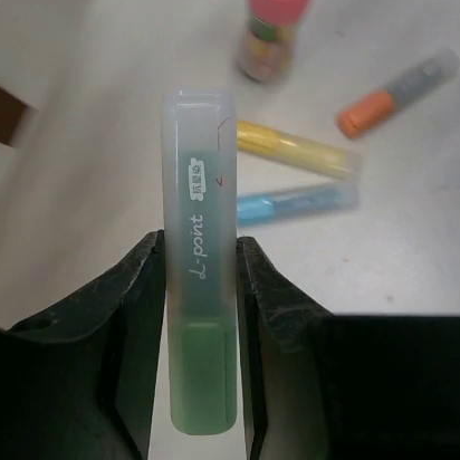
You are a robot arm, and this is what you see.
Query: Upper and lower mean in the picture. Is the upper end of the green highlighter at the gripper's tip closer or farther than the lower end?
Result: Closer.
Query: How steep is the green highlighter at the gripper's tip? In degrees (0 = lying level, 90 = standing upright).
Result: 15 degrees.
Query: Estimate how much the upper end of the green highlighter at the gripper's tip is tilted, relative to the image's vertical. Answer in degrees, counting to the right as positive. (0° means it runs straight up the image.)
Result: -1
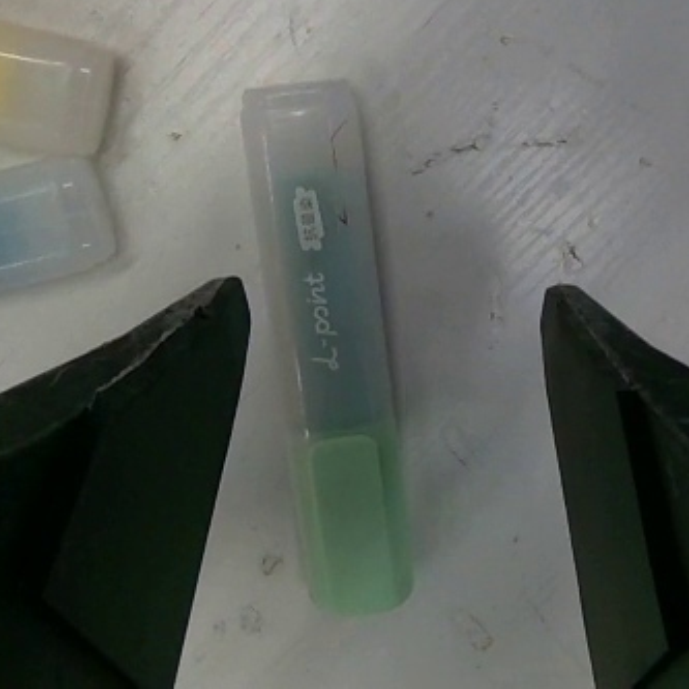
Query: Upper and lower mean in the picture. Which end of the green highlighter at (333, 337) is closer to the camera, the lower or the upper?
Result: Upper.
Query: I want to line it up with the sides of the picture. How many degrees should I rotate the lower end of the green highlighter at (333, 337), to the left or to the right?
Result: Turn it 8 degrees left.
